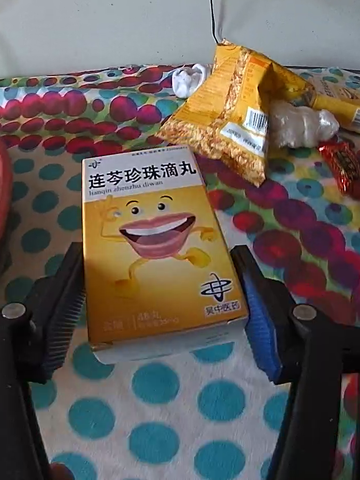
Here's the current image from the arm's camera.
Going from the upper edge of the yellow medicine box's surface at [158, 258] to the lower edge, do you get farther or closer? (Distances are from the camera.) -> closer
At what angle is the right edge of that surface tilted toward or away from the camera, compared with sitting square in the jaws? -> toward the camera by 5 degrees
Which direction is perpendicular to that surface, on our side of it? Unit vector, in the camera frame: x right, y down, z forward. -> (-0.02, -0.53, -0.85)
